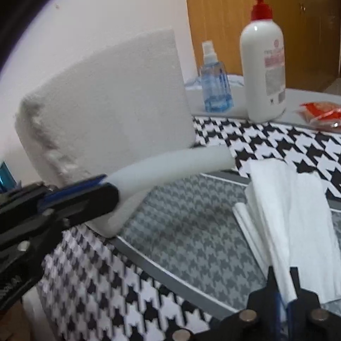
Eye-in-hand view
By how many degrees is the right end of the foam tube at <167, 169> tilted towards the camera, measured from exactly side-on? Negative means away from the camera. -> 6
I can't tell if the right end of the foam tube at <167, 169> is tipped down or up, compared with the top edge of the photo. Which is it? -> up
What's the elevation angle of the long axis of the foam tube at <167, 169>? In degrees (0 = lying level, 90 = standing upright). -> 8°
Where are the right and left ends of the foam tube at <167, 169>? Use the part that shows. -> <233, 153> and <104, 190>
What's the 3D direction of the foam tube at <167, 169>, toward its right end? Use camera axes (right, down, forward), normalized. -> [0.97, -0.24, -0.08]
